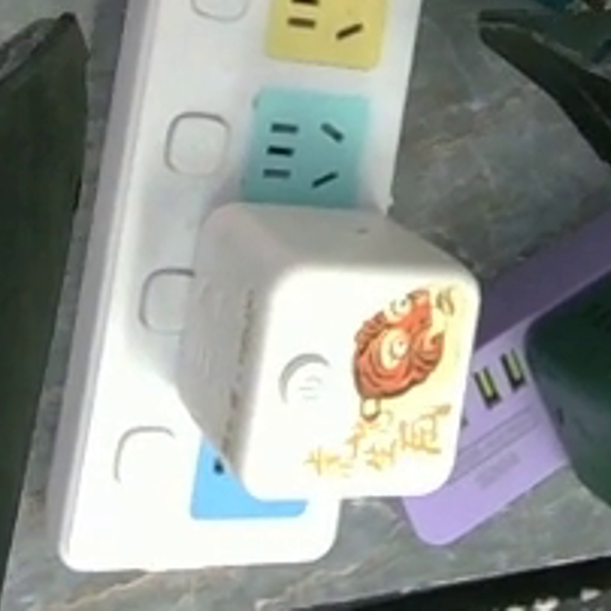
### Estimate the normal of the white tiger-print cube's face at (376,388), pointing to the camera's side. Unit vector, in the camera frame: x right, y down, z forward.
(0.35, 0.30, -0.89)

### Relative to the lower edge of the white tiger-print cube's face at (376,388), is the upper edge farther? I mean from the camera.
no

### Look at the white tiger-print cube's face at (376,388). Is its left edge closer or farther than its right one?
closer

